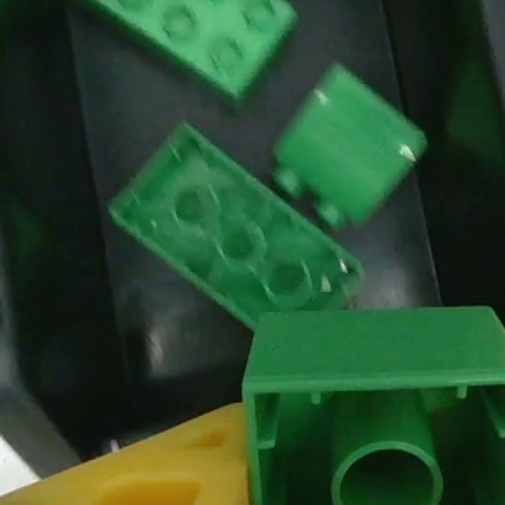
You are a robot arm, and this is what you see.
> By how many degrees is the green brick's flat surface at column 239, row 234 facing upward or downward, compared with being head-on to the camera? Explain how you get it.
Normal (right, down, forward): x=-0.02, y=-0.01, z=-1.00
Result: 2 degrees upward
